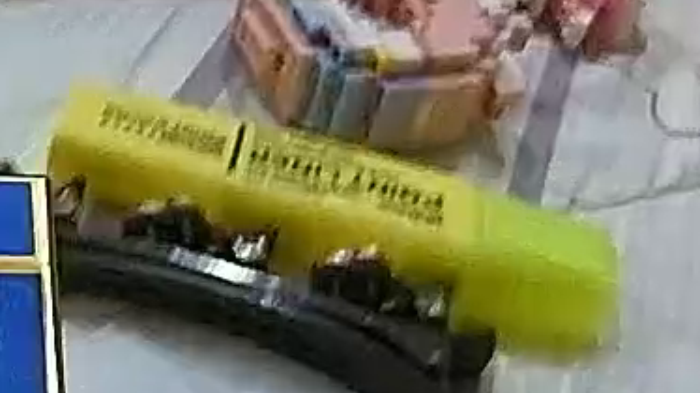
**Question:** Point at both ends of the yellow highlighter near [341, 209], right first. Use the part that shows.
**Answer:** [620, 307] and [58, 113]

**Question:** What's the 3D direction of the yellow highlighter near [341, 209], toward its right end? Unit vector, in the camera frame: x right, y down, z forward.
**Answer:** x=0.94, y=0.32, z=0.09

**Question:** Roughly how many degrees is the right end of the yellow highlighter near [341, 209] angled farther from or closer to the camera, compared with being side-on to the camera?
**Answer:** 5 deg farther

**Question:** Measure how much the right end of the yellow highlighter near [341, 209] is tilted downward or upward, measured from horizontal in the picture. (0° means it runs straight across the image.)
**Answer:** 19 deg down

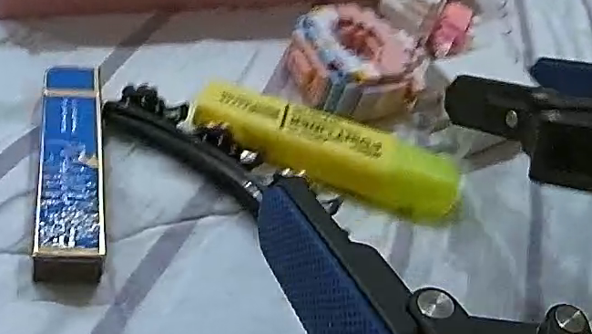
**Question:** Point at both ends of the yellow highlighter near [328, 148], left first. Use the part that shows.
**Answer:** [197, 94] and [456, 202]

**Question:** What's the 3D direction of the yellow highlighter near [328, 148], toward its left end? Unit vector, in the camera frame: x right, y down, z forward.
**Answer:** x=-0.92, y=-0.39, z=-0.07

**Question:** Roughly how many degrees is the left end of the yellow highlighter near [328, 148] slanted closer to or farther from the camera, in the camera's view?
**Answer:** 7 deg closer

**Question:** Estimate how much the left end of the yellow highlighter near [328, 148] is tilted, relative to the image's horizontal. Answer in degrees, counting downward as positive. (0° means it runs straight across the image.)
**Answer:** -23

